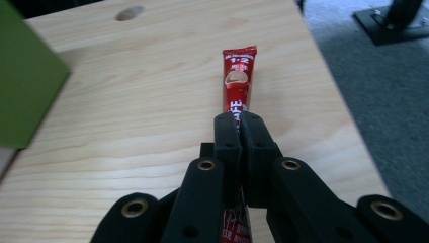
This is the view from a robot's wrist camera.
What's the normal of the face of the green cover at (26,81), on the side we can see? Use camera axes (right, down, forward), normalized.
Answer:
x=0.98, y=-0.16, z=-0.15
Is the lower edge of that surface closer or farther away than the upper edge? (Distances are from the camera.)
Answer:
closer
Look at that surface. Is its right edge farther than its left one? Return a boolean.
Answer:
true
